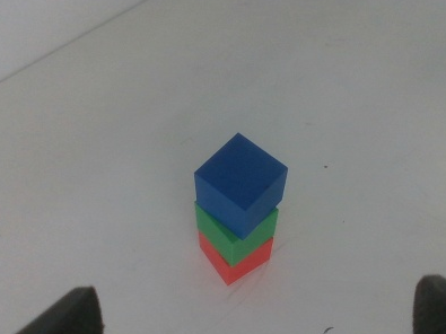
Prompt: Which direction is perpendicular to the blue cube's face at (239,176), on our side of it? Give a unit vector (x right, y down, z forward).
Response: [-0.05, -0.52, -0.85]

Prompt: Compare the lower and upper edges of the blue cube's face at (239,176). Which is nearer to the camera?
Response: lower

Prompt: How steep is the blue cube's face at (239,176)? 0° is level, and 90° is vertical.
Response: 4°

